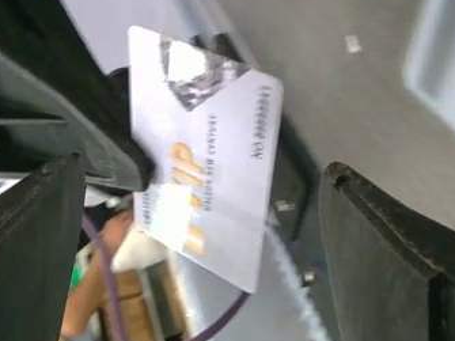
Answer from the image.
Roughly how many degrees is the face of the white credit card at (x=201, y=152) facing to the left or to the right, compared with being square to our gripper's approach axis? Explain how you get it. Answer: Normal (right, down, forward): [-0.51, 0.48, -0.71]
Fingers: [-0.02, -0.84, 0.54]
Result: 34° to the left
